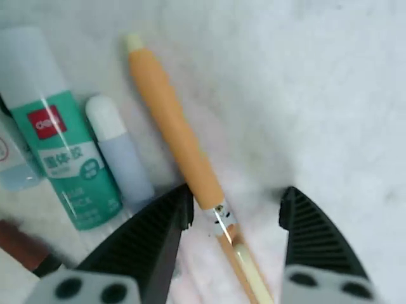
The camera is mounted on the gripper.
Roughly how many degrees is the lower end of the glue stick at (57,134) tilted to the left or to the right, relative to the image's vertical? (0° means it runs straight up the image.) right by 27°
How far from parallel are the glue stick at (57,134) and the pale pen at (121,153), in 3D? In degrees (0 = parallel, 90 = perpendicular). 2°
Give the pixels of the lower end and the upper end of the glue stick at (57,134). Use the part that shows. (103,224) and (4,28)
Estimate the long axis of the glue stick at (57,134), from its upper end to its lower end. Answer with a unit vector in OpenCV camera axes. (0.33, 0.90, 0.28)
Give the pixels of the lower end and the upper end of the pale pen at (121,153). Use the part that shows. (145,208) and (95,95)
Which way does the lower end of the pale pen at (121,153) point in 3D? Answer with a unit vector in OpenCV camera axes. (0.32, 0.91, 0.26)
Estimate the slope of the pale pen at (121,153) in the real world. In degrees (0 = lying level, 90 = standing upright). 4°
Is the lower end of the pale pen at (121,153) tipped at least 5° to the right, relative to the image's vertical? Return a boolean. true
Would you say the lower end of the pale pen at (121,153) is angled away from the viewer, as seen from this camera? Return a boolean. true
